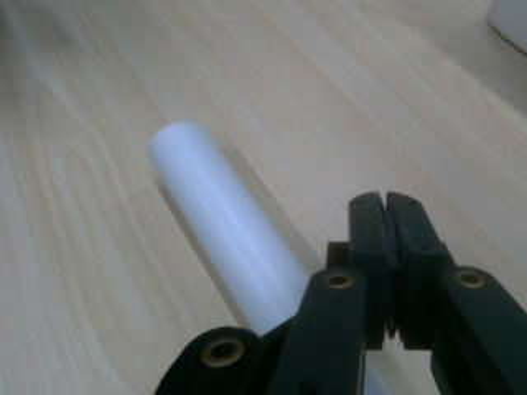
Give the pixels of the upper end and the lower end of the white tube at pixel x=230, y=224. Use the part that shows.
x=167, y=126 and x=289, y=317
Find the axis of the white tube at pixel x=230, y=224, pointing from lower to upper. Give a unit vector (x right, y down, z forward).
[-0.50, -0.72, 0.48]
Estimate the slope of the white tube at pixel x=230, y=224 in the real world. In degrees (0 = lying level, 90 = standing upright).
0°
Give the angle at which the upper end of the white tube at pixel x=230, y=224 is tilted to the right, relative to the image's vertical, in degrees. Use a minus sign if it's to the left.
-33
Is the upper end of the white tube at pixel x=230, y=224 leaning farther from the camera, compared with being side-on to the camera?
yes
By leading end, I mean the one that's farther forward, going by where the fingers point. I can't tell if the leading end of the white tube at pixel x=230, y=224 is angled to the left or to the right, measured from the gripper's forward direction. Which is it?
left
